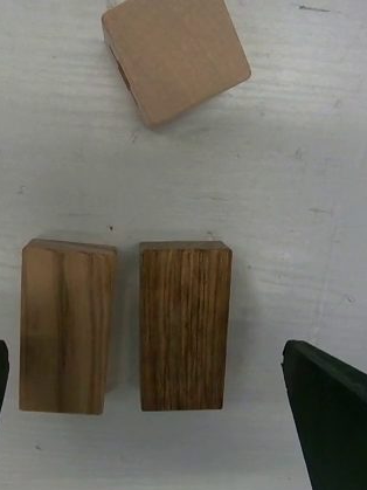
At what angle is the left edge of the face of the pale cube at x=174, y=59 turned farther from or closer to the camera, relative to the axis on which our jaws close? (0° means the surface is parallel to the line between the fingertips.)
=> 2 degrees closer to the camera
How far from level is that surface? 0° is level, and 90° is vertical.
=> 1 degree
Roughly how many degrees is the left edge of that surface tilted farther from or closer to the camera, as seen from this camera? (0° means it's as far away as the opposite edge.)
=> 5 degrees closer to the camera
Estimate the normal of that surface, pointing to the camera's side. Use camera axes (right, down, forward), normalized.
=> (0.10, 0.22, -0.97)
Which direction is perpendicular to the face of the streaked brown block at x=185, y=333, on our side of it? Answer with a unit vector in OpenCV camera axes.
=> (0.12, 0.20, -0.97)
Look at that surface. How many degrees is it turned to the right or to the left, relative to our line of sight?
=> 8 degrees to the right
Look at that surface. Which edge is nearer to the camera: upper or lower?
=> The upper edge
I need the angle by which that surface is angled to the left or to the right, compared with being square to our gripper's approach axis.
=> 4 degrees to the right
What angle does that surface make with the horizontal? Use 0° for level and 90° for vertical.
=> 1 degree
